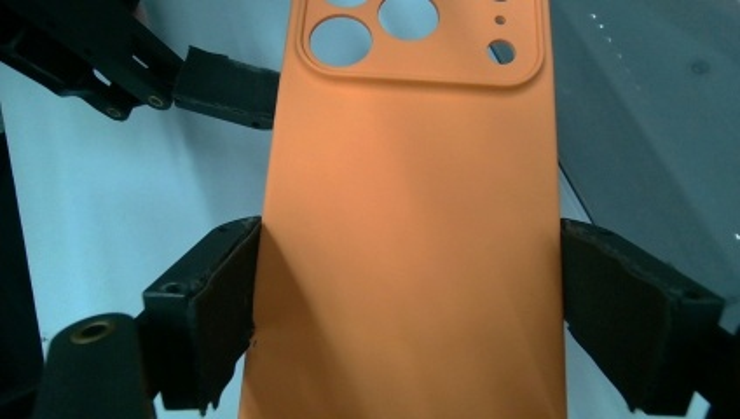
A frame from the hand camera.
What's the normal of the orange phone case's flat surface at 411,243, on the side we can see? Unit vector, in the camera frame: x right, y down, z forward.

(-0.03, -0.17, -0.98)

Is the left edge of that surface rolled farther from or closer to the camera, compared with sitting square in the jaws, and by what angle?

2° farther from the camera.

